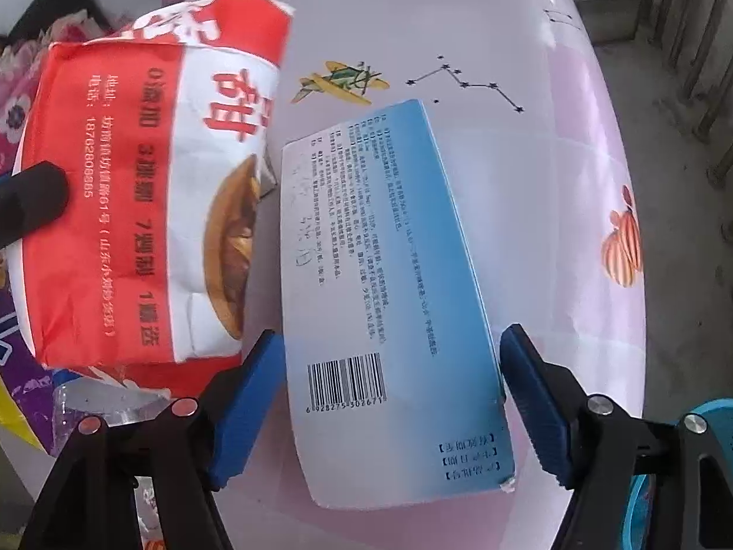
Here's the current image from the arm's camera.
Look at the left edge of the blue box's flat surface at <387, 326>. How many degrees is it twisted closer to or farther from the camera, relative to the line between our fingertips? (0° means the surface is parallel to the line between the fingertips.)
17 degrees farther
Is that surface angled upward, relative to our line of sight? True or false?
True
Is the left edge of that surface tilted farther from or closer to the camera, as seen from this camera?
Farther
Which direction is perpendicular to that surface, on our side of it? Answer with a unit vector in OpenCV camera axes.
(-0.35, -0.32, -0.88)
